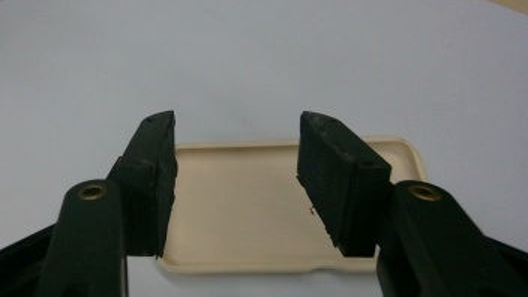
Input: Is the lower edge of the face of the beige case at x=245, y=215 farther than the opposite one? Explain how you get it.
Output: Normal (right, down, forward): x=0.08, y=-0.38, z=-0.92
Result: No
